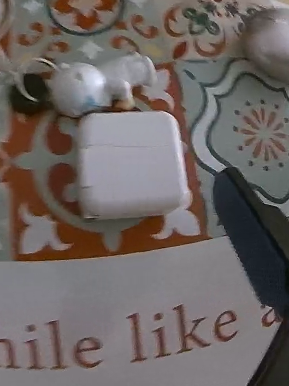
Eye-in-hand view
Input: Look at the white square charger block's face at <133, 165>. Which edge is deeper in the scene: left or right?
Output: right
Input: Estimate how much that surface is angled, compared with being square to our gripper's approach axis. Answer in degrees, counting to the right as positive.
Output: 1
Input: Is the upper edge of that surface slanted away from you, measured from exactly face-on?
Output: yes
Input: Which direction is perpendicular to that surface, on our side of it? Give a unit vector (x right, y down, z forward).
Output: x=0.18, y=-0.19, z=-0.96
